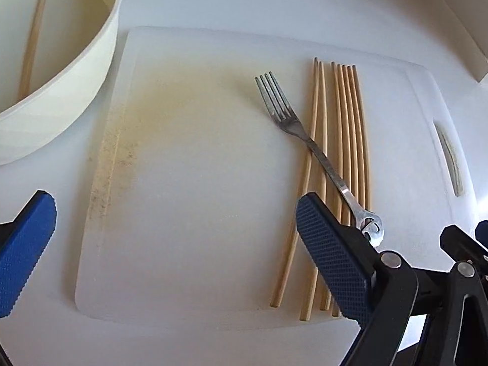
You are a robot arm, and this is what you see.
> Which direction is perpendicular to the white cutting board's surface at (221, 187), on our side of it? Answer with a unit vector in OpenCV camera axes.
x=0.23, y=-0.35, z=-0.91
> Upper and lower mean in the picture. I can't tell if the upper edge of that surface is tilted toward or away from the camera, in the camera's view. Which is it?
away from the camera
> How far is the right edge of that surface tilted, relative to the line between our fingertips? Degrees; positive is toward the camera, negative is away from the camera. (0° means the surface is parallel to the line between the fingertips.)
-1
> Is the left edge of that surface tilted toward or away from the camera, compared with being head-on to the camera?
toward the camera
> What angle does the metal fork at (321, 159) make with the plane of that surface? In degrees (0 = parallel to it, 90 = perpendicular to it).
3°
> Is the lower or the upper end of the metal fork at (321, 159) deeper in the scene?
the upper end
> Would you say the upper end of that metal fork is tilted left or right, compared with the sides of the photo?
left
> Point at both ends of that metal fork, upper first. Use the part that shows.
(254, 79) and (381, 243)
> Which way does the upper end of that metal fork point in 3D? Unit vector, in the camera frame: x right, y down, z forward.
x=-0.55, y=-0.80, z=0.24
